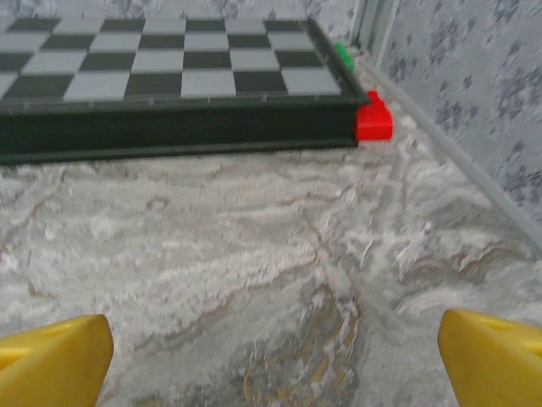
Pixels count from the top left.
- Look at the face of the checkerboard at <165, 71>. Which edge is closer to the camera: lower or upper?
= The lower edge
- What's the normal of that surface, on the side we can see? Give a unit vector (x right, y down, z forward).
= [0.06, -0.68, -0.73]
